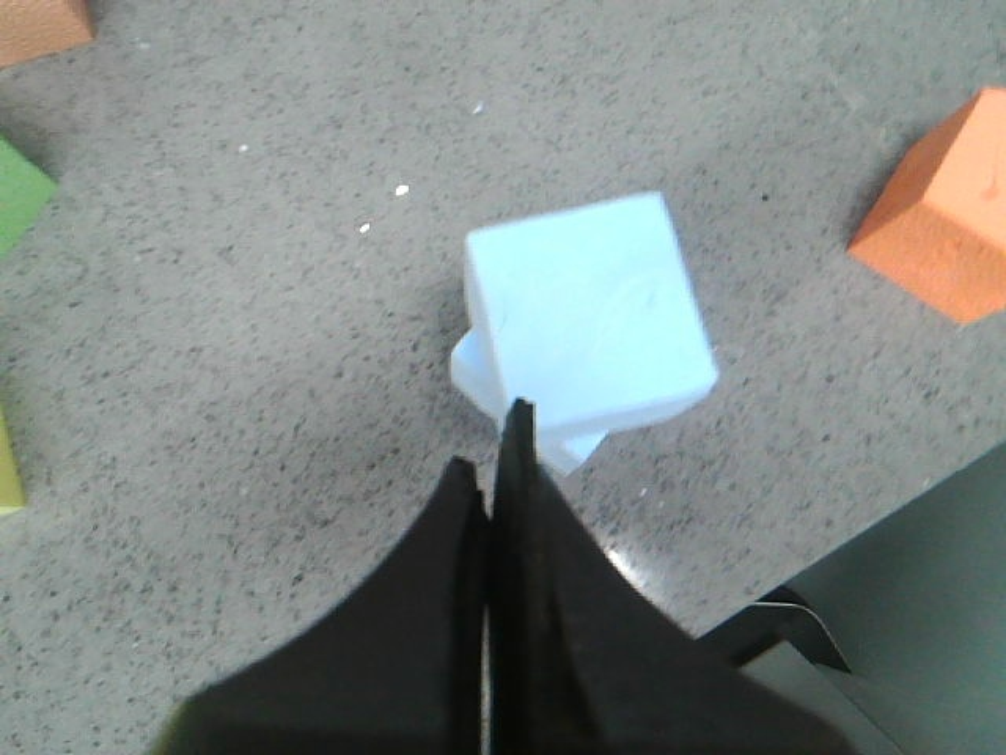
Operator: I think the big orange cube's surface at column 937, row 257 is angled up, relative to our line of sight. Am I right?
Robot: no
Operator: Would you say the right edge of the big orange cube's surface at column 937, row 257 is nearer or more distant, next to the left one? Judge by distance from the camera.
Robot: nearer
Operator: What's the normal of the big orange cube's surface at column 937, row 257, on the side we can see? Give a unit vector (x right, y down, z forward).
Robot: x=-0.57, y=0.81, z=-0.16
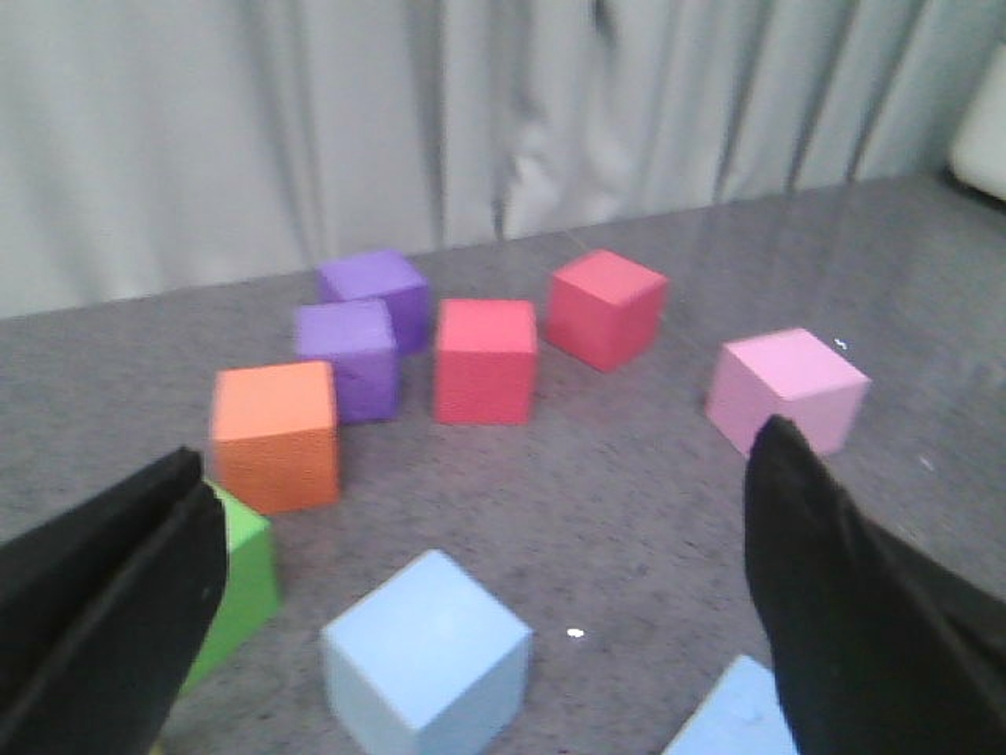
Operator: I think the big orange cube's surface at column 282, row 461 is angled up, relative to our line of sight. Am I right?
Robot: no
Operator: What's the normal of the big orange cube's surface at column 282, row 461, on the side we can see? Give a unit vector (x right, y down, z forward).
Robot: x=0.30, y=0.61, z=-0.73
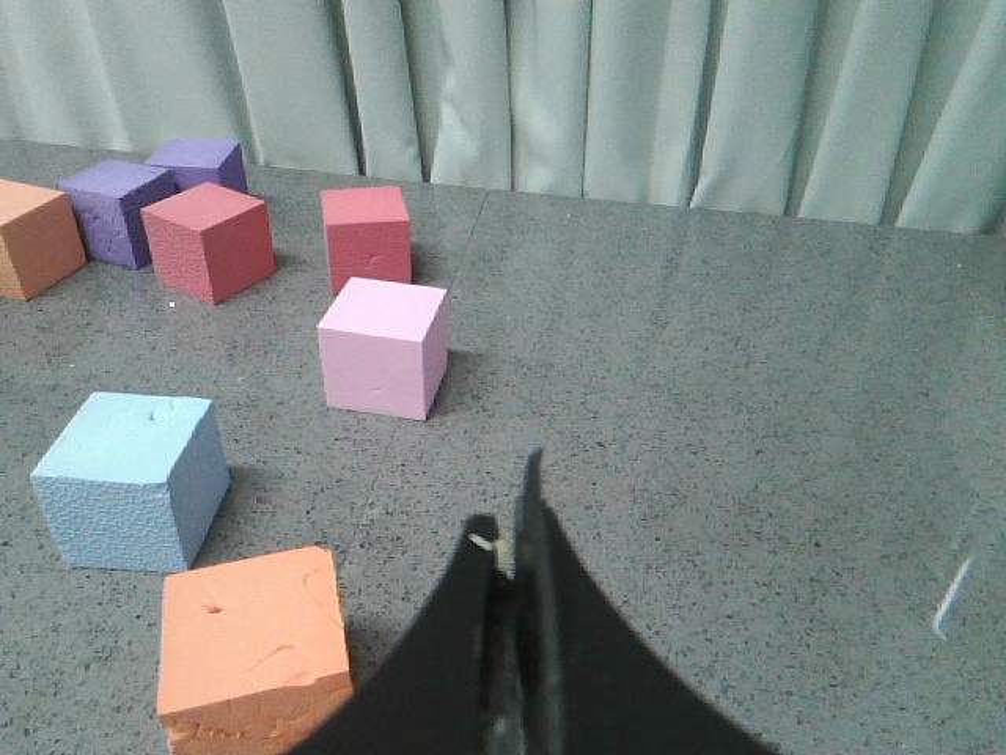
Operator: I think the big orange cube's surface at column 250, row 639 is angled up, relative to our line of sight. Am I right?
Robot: yes
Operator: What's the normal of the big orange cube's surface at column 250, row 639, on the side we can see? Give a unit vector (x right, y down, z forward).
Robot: x=0.07, y=-0.80, z=-0.60
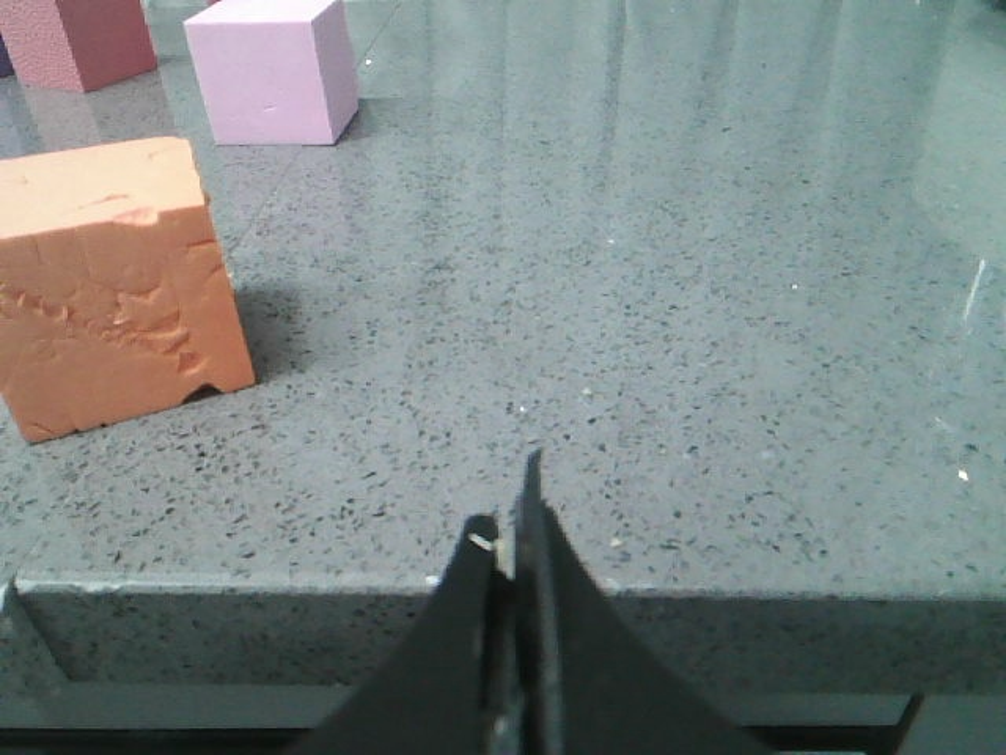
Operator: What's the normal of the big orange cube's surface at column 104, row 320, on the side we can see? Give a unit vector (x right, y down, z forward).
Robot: x=0.41, y=0.53, z=-0.74
